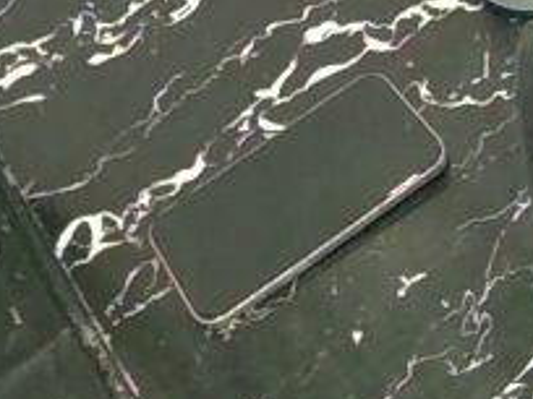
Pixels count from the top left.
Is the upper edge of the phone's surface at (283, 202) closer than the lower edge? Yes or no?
No.
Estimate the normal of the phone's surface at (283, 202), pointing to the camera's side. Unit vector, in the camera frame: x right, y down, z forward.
x=-0.27, y=-0.49, z=-0.83
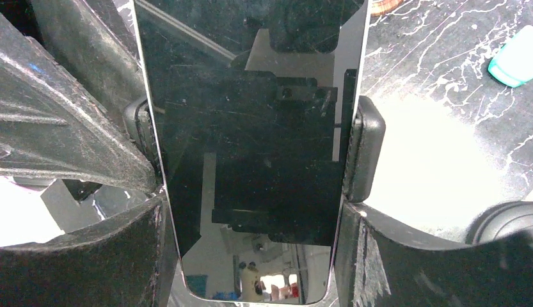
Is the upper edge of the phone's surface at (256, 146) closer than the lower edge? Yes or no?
Yes.
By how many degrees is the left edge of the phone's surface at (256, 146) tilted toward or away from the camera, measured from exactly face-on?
Away by 8°.
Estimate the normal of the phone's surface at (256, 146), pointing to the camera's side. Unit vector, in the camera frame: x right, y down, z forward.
x=-0.09, y=0.41, z=-0.91
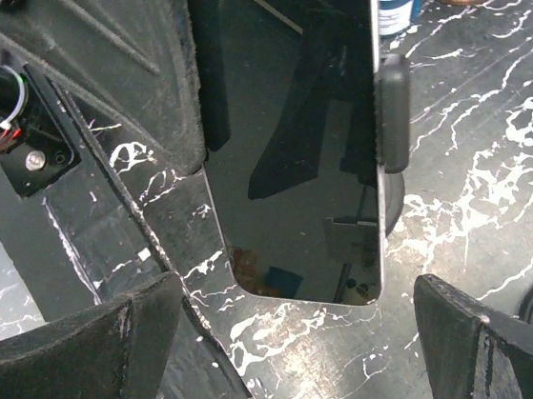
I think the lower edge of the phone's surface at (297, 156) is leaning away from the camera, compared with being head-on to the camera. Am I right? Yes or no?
Yes.
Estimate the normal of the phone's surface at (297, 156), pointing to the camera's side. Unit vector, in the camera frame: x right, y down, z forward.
x=-0.32, y=0.47, z=-0.82
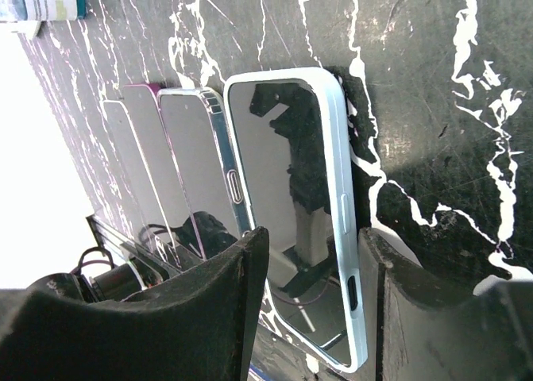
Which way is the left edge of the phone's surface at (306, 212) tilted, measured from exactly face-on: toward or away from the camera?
Away.
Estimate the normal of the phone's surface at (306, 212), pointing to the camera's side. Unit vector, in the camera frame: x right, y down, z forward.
x=-0.82, y=0.33, z=-0.48
